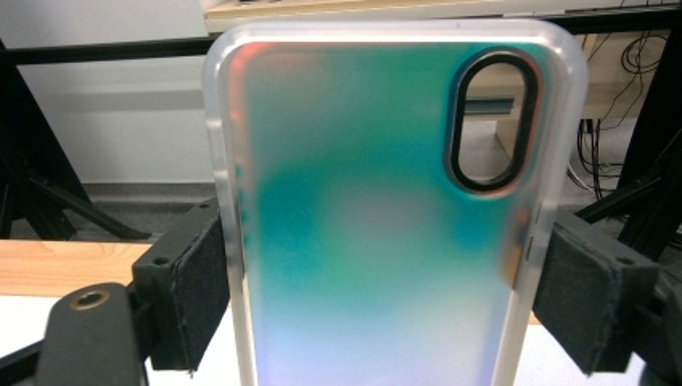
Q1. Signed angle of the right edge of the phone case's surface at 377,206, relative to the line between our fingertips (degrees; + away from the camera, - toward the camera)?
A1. -3

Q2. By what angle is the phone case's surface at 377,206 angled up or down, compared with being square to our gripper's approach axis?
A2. 4° down

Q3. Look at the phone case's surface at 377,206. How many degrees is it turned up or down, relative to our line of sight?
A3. 23° down

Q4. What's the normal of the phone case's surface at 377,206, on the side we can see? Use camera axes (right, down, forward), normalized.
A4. (-0.04, 0.36, -0.93)

